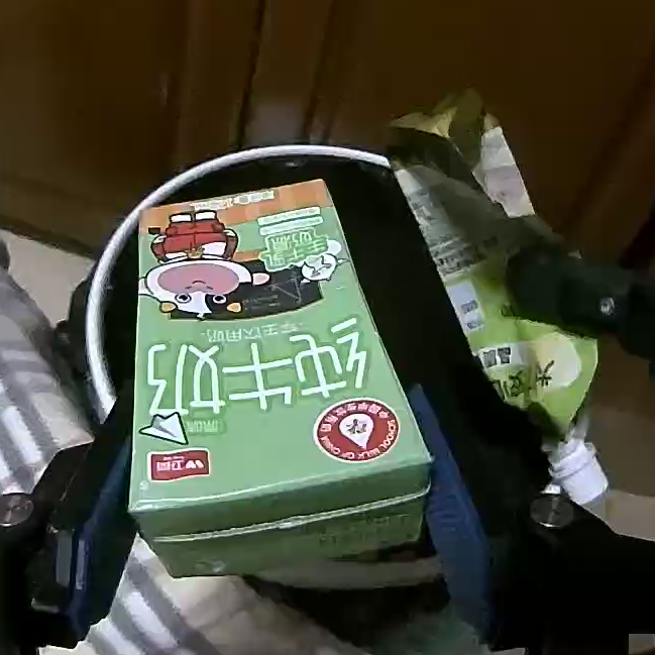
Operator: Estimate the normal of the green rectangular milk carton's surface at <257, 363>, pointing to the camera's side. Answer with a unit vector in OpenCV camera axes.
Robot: [-0.04, -0.69, -0.72]
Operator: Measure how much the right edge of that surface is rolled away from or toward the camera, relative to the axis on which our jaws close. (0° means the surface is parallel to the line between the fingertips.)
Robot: 6 deg toward the camera
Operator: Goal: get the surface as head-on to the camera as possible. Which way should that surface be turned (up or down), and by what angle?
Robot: Turn it 41 deg down
